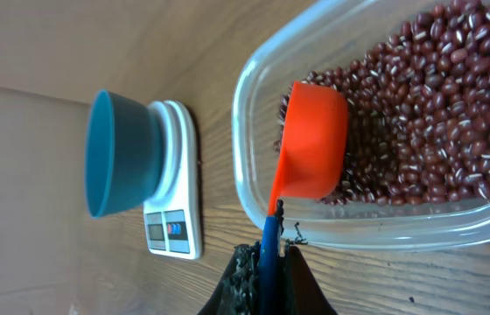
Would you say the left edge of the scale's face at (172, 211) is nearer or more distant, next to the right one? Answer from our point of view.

More distant

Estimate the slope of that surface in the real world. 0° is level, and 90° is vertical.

8 deg

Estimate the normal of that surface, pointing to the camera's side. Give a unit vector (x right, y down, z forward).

(-0.79, 0.06, -0.61)

